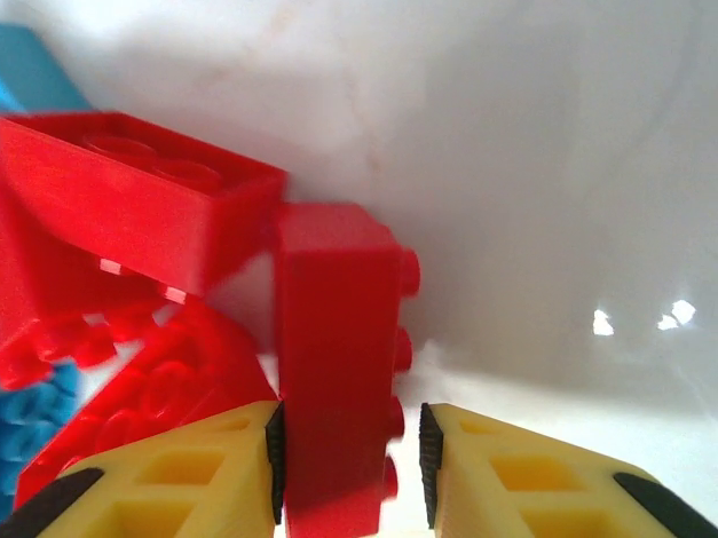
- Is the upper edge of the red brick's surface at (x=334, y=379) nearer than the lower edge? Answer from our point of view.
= yes
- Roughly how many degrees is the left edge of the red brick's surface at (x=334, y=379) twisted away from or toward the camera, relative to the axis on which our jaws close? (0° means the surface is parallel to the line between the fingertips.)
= 10 deg toward the camera
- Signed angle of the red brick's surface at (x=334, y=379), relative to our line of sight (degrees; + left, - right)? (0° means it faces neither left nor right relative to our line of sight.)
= -9
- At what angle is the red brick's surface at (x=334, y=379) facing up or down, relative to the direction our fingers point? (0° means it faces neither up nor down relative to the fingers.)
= 7 deg up
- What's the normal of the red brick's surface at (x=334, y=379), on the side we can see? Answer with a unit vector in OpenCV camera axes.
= [0.18, 0.35, -0.92]
